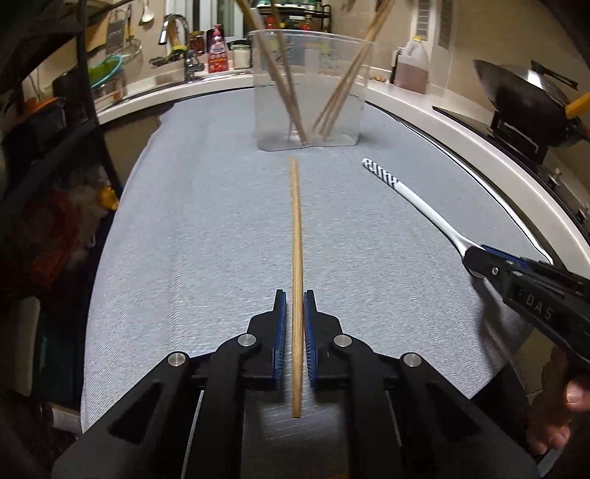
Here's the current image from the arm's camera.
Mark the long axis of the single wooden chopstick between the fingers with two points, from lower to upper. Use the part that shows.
column 298, row 418 and column 295, row 158
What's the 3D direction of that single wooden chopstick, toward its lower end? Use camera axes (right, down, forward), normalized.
x=0.00, y=0.71, z=-0.70
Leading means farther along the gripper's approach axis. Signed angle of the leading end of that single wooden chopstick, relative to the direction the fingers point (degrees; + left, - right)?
0
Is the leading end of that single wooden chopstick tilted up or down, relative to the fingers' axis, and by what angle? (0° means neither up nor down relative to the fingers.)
Up by 30 degrees.
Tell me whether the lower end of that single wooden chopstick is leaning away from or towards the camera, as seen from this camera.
Towards.
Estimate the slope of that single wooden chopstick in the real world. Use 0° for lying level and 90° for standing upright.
1 degree.
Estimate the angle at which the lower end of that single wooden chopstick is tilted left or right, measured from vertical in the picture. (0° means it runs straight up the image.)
Right by 1 degree.
